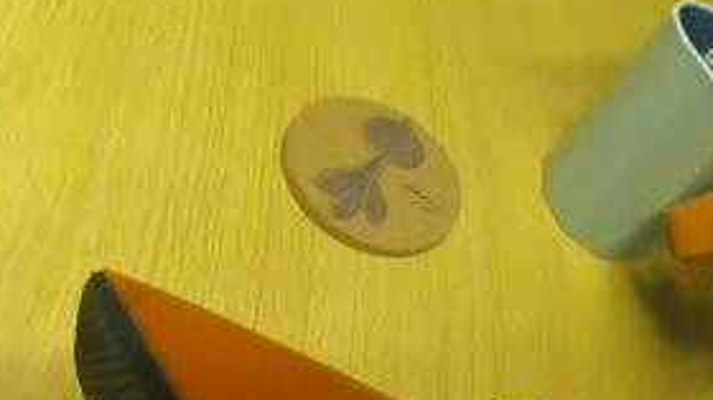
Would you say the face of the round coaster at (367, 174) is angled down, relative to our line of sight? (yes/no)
no

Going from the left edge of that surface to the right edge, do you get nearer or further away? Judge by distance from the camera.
further away

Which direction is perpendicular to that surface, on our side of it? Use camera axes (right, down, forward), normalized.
x=0.50, y=-0.55, z=-0.67

